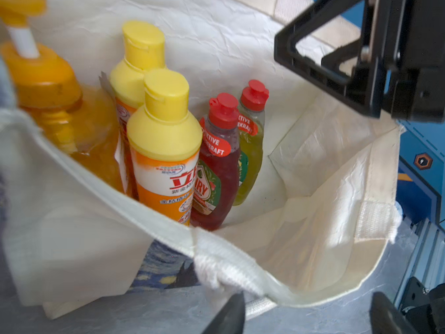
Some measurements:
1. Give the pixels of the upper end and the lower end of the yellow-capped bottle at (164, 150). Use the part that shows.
(160, 67) and (168, 227)
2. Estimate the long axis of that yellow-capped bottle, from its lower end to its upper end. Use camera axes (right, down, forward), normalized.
(0.11, -0.76, -0.64)
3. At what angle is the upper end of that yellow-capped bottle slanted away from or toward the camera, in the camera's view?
toward by 41°
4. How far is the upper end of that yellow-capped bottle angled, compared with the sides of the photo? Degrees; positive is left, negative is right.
3
